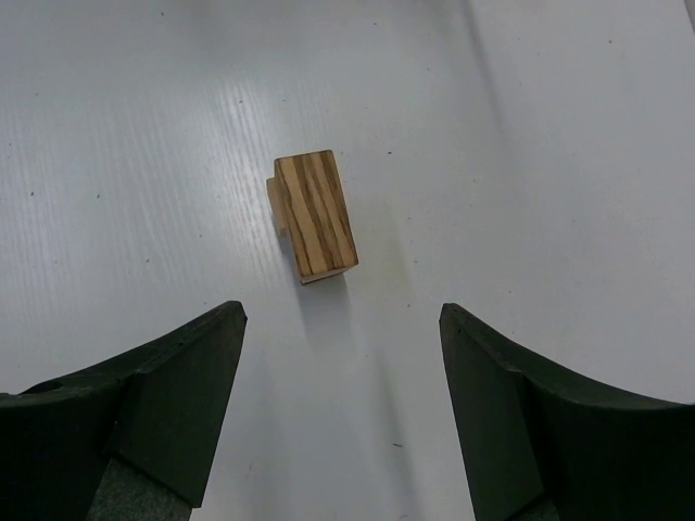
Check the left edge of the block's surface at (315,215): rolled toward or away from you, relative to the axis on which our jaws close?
toward
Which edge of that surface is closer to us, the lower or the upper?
lower
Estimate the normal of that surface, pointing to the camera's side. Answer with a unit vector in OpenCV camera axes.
x=0.13, y=-0.16, z=-0.98
